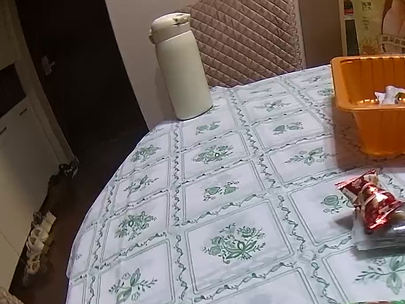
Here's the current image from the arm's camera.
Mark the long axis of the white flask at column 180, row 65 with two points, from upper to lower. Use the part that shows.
column 167, row 14 and column 196, row 117
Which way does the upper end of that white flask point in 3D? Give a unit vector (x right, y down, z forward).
(-0.33, -0.85, -0.42)
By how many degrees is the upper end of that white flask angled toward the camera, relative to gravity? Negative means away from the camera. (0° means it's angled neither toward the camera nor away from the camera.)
-1
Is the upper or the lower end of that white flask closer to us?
the upper end
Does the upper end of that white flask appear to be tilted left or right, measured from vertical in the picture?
left
